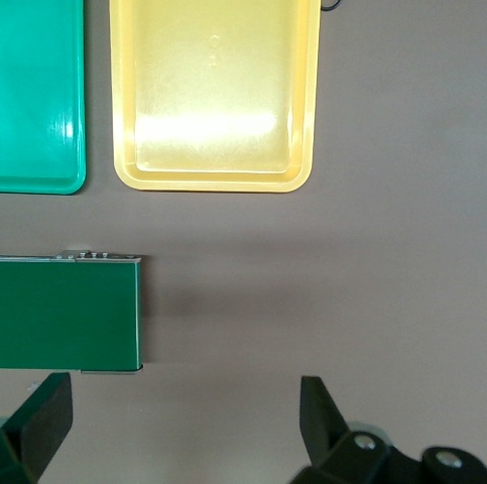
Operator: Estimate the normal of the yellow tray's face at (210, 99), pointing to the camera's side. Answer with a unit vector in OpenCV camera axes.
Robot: x=0.08, y=0.18, z=-0.98
